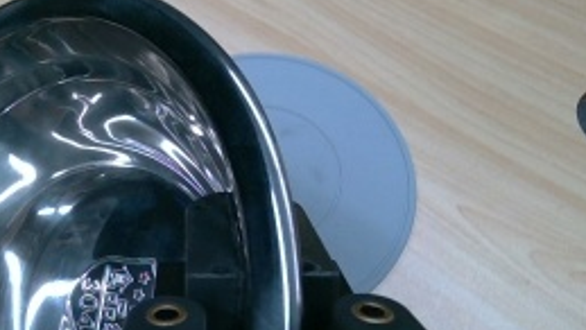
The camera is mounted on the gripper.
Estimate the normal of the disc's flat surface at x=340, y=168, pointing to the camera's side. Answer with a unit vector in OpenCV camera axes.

x=0.12, y=-0.48, z=-0.87

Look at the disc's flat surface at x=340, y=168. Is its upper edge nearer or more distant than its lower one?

More distant

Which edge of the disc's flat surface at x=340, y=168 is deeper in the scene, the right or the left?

The right edge

